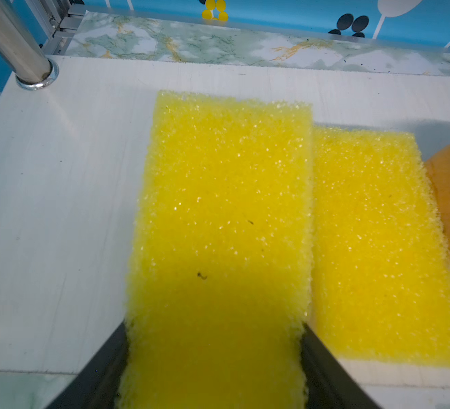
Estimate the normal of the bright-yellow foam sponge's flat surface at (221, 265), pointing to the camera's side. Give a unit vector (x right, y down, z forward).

(0.06, -0.17, -0.98)

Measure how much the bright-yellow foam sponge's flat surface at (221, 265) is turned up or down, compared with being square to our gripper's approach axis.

Up by 40 deg

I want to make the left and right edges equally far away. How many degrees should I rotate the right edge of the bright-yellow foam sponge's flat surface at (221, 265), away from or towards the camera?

Turn it towards the camera by 2 deg

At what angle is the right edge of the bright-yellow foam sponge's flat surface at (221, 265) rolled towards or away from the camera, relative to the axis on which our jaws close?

0 deg

